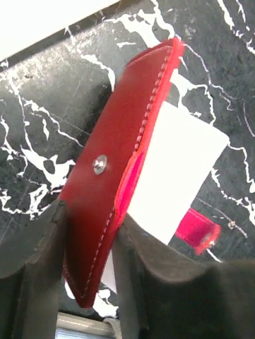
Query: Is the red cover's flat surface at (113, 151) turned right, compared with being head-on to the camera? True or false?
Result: False.
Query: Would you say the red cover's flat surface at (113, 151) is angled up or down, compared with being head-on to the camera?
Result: Up.
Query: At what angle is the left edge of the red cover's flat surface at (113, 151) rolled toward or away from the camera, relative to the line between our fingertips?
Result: 55° away from the camera.
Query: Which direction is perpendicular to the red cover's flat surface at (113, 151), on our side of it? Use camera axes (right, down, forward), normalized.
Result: [-0.76, -0.39, -0.52]
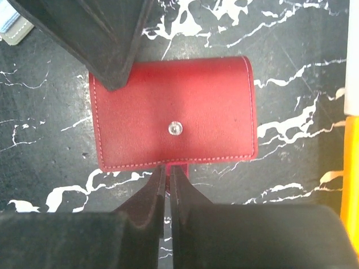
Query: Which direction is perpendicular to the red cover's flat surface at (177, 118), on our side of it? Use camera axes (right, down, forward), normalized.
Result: [0.05, 0.07, -1.00]
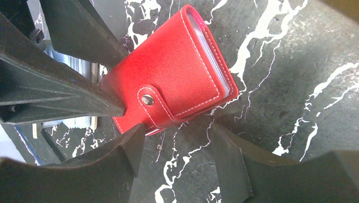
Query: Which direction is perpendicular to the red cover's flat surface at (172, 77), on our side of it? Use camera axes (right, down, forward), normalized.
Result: [-0.50, 0.20, -0.84]
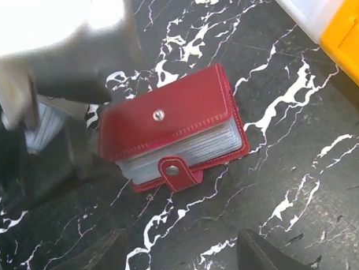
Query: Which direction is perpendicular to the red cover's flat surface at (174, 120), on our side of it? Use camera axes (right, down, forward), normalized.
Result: [-0.35, -0.54, -0.77]
